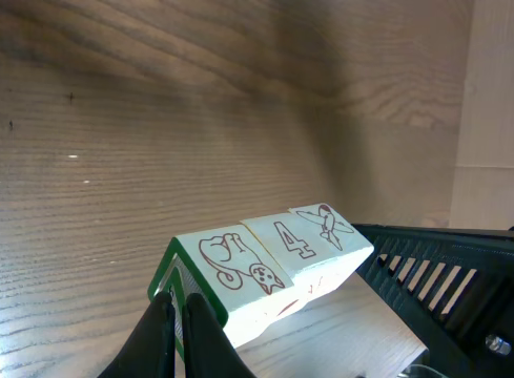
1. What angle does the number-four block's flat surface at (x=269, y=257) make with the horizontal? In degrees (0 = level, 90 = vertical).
56°.
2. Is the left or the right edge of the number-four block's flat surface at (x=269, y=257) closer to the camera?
Left.
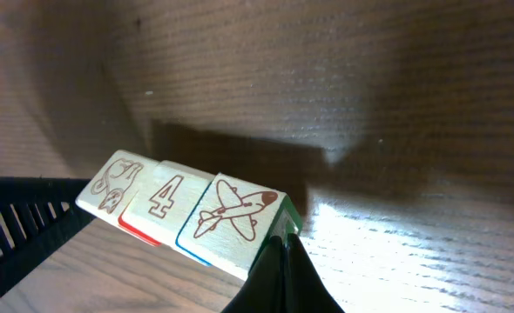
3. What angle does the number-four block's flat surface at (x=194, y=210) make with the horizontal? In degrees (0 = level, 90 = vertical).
45°.
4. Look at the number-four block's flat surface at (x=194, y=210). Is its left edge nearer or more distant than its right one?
More distant.
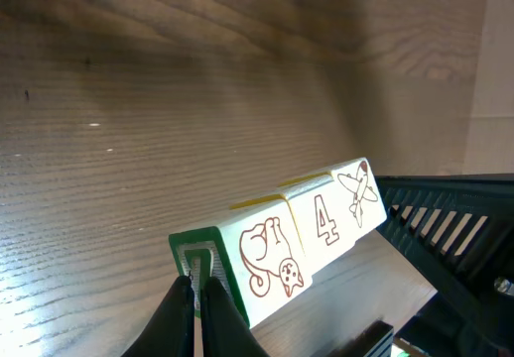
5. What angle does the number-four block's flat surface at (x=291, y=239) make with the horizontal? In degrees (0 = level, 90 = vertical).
20°.
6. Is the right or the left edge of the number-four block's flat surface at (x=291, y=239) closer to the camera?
Left.
